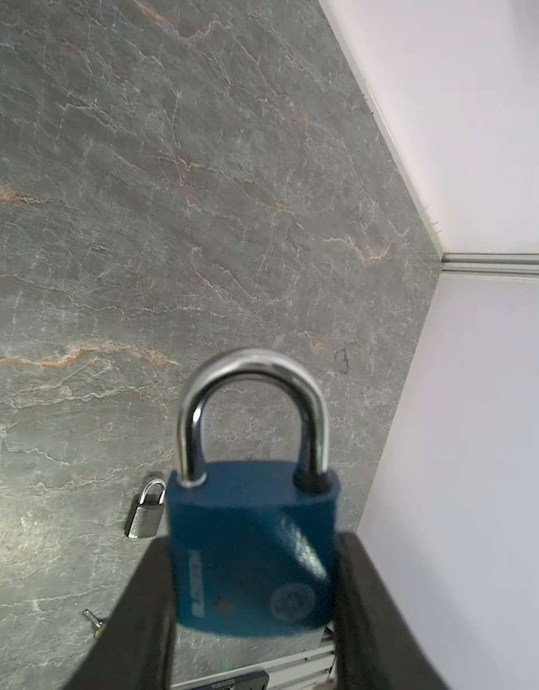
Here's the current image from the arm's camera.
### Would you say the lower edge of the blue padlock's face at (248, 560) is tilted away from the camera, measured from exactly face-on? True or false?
True.

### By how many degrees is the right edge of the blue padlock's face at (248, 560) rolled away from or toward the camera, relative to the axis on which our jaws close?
3° toward the camera.

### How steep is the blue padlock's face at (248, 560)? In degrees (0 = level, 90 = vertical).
45°.

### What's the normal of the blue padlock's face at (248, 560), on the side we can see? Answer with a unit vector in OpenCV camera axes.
(0.02, 0.29, -0.96)

